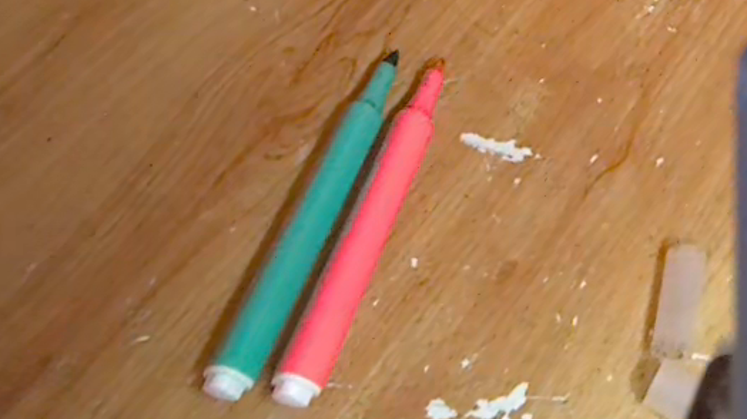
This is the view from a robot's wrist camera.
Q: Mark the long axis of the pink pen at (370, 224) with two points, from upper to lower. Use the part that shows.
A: (439, 66) and (290, 406)
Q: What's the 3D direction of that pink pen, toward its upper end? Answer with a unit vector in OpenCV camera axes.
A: (0.35, -0.87, 0.36)
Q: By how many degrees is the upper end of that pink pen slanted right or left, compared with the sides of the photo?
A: Right by 24 degrees.
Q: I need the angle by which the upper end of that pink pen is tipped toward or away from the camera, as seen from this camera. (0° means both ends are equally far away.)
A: Away by 21 degrees.
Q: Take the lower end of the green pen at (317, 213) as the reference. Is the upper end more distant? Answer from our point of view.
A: Yes.
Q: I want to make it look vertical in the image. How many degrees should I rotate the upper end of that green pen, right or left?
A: Turn it left by 27 degrees.
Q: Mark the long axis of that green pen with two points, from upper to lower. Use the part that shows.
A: (398, 51) and (222, 401)
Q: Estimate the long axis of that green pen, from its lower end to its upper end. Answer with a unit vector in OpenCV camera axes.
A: (0.37, -0.87, 0.33)
